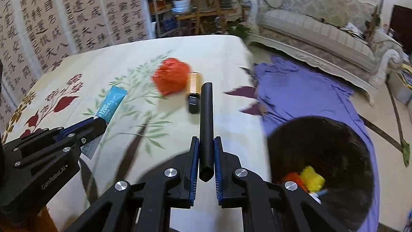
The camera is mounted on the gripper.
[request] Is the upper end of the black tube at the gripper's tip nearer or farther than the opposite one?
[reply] Farther.
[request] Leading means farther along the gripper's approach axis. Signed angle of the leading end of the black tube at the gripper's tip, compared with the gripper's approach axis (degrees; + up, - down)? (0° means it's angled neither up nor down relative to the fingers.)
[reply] 32
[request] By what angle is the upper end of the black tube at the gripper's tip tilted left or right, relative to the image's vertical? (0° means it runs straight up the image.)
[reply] 0 degrees.
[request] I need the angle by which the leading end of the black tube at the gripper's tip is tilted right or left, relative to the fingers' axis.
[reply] 0 degrees.
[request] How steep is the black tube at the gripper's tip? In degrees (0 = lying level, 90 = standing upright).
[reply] 3 degrees.
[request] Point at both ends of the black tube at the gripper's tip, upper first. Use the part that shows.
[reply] x=206, y=82 and x=206, y=182
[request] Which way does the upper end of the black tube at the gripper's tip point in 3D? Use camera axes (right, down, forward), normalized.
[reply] (0.00, -0.79, 0.62)
